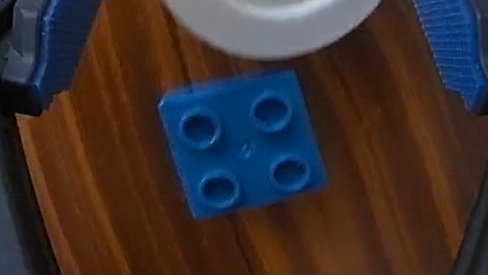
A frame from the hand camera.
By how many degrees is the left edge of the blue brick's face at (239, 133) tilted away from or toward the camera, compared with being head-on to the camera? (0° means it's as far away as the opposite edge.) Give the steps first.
Normal (right, down, forward): [0.01, 0.18, -0.98]
Result: 0°

